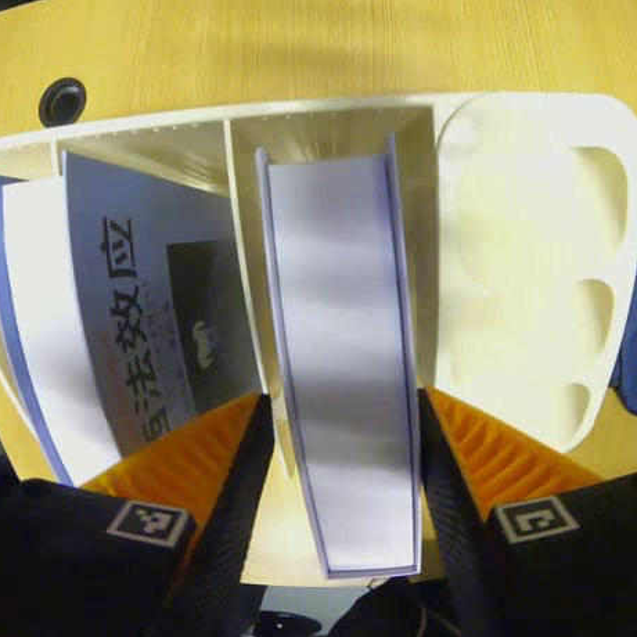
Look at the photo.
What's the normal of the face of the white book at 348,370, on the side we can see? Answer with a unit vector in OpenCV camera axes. x=-0.04, y=0.21, z=-0.98
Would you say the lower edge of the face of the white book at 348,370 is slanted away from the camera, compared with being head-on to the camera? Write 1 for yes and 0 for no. 1
